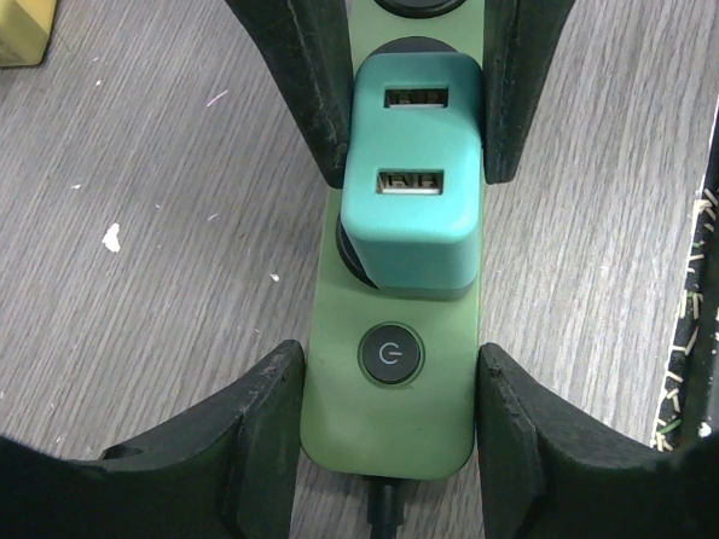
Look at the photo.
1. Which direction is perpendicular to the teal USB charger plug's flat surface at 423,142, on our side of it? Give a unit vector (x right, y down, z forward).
[-0.18, -0.26, -0.95]
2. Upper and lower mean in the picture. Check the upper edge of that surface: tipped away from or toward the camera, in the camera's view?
away
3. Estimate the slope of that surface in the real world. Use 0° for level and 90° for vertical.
3 deg
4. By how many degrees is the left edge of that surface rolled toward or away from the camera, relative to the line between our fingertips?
7 deg away
